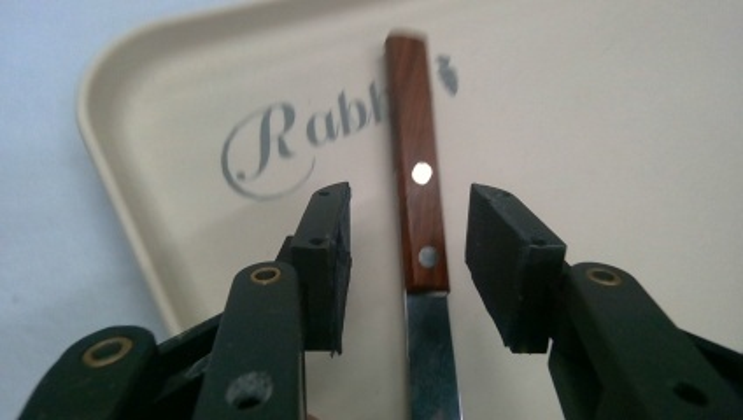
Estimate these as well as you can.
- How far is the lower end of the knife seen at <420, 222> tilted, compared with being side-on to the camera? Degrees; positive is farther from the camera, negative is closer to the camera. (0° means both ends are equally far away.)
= -20
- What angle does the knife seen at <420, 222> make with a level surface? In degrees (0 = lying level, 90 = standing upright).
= 3°
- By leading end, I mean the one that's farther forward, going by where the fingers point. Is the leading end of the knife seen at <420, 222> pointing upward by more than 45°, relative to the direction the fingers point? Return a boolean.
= true
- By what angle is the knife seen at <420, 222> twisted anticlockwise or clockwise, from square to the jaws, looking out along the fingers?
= 3° anticlockwise
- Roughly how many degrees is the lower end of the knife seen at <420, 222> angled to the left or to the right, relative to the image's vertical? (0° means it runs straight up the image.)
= 5° right
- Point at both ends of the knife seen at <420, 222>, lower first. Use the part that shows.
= <436, 419> and <405, 32>
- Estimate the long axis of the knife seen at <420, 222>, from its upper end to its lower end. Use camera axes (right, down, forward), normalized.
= [0.04, 0.95, -0.31]
